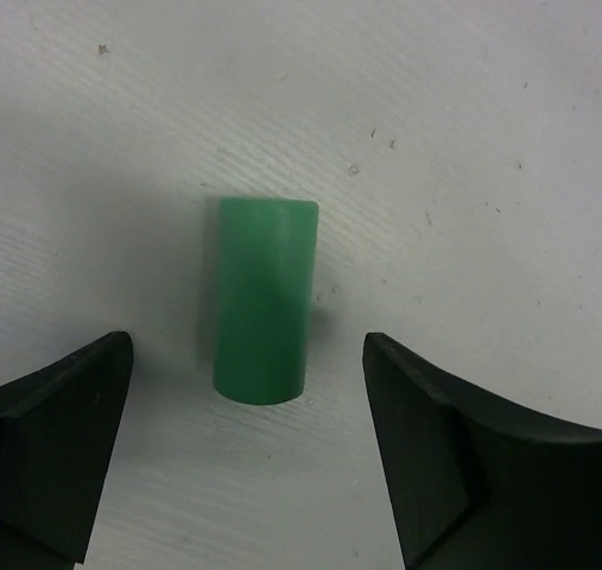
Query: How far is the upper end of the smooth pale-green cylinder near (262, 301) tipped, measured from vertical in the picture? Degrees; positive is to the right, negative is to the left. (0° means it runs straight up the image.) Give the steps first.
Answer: Ends: upper (262, 198); lower (262, 404)
Result: 0
